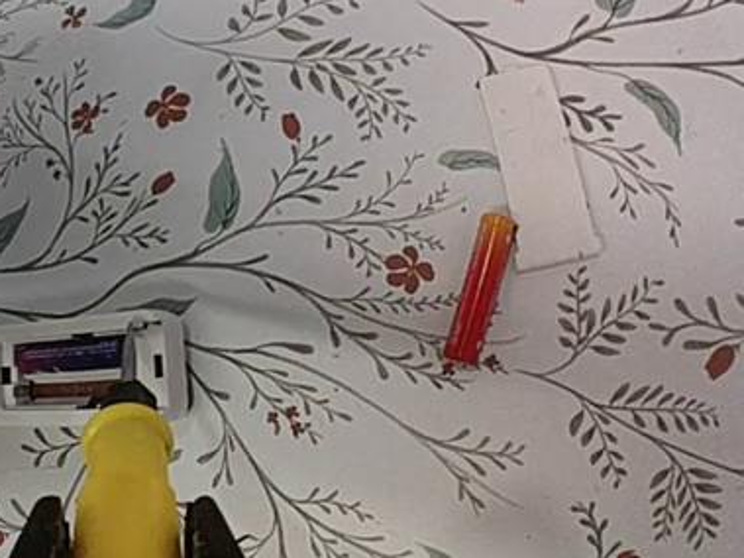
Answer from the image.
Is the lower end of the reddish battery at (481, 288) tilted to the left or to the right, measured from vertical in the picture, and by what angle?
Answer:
16 degrees left
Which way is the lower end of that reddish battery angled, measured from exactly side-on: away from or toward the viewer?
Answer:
toward
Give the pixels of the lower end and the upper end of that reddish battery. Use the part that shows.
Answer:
(459, 361) and (500, 213)
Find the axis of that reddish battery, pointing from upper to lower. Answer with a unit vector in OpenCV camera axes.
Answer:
(-0.30, 0.95, -0.12)
